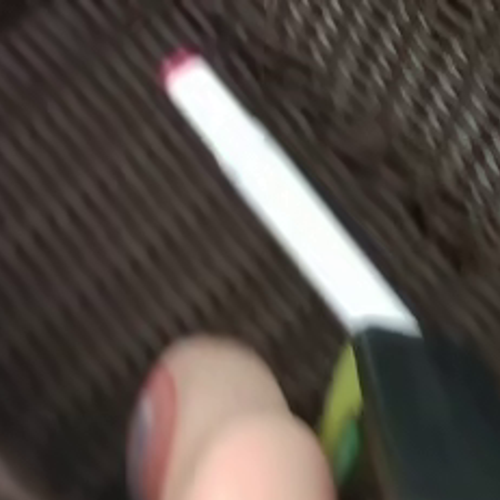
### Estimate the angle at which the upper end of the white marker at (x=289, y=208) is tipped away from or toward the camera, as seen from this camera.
34 degrees away

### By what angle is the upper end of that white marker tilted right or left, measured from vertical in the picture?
38 degrees left

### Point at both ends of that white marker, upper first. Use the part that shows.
(x=170, y=58) and (x=399, y=346)

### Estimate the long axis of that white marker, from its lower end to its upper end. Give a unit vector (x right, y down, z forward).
x=-0.51, y=-0.67, z=0.55

